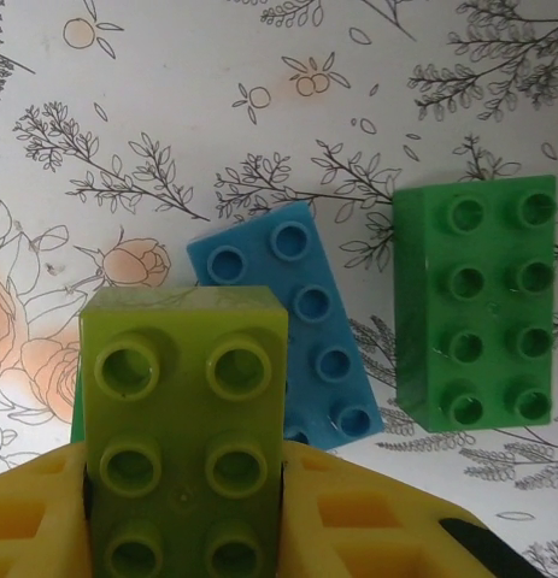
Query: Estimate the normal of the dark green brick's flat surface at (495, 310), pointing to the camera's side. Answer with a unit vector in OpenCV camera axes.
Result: (0.19, 0.17, -0.97)
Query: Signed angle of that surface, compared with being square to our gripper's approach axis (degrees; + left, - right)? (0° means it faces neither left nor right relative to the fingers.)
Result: 1
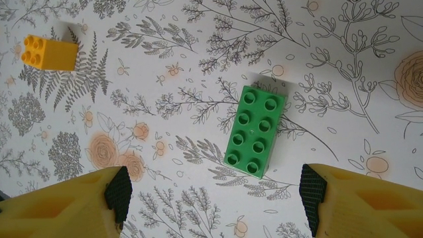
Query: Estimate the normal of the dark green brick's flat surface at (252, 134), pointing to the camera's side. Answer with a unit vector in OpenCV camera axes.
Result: (-0.40, 0.12, -0.91)
